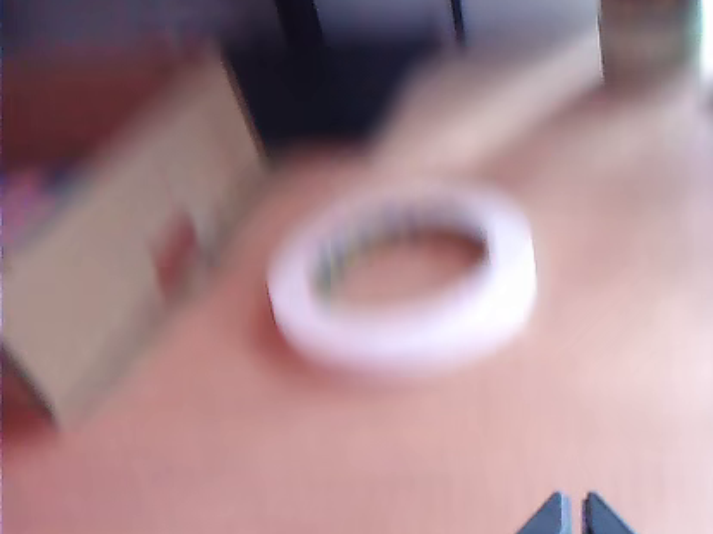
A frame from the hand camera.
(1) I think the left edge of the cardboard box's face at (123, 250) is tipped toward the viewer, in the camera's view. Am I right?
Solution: Yes
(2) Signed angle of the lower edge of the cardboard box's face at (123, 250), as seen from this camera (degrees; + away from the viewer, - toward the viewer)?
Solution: -1
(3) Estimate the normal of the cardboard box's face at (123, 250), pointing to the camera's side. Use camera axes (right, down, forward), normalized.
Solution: x=0.92, y=0.00, z=-0.39
